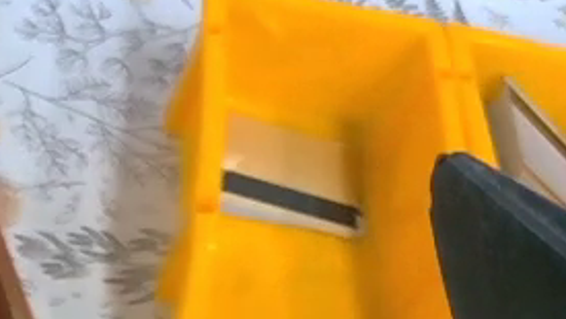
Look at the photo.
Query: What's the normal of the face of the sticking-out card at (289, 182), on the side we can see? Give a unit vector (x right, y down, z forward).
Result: x=0.33, y=-0.52, z=-0.79
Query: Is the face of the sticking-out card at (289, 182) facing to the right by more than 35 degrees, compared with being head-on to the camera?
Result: No
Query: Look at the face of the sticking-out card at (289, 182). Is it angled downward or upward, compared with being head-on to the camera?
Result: Up
